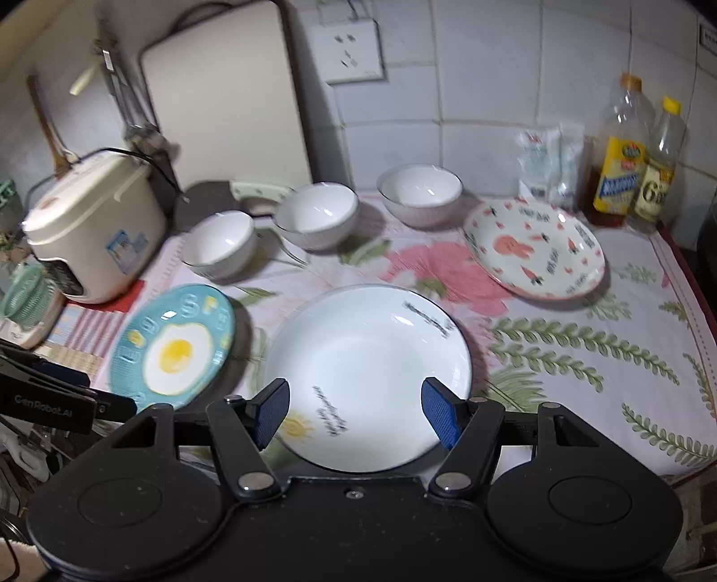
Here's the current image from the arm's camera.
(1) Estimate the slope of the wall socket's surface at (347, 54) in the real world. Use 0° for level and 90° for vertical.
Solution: 89°
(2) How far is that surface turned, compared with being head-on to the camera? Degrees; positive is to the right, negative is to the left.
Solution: -11
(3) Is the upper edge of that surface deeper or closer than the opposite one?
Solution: closer
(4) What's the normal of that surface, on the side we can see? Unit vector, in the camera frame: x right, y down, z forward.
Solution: (-0.17, 0.75, -0.64)
